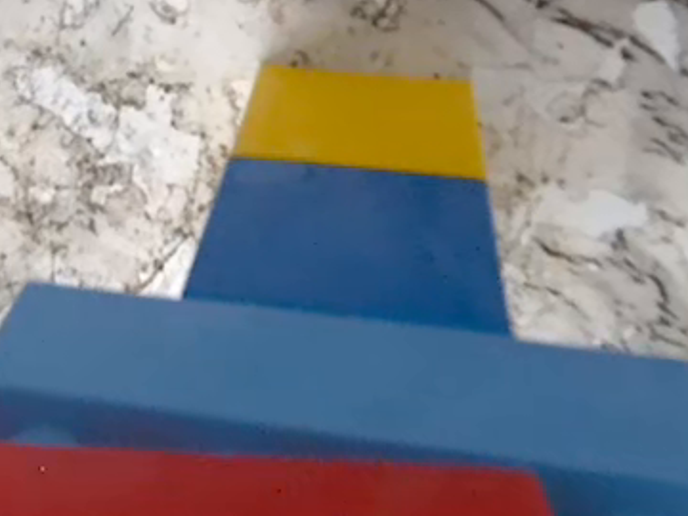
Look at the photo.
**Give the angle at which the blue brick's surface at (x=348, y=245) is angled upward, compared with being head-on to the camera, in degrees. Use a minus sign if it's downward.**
58

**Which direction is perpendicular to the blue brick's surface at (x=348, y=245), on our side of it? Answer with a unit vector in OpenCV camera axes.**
(0.05, -0.85, -0.53)

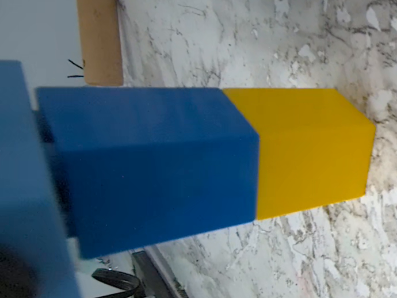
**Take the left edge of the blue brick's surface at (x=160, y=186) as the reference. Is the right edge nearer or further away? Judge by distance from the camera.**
further away

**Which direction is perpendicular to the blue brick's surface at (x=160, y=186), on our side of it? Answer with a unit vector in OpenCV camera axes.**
(0.35, 0.40, -0.85)

